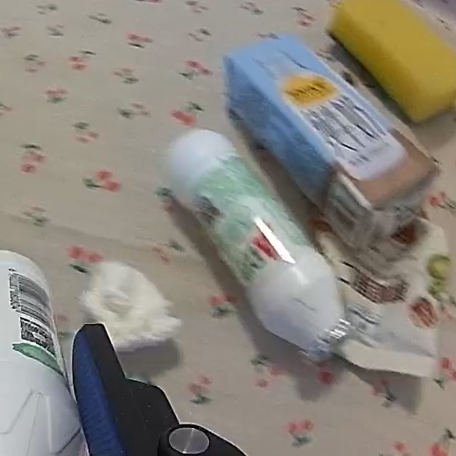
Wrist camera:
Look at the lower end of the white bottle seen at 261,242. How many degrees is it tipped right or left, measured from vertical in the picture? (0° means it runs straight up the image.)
35° right.
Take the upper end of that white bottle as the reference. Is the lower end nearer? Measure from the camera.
Yes.
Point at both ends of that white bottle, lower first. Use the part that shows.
332,353 and 181,135
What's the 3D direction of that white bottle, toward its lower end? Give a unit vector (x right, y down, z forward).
x=0.54, y=0.76, z=-0.37
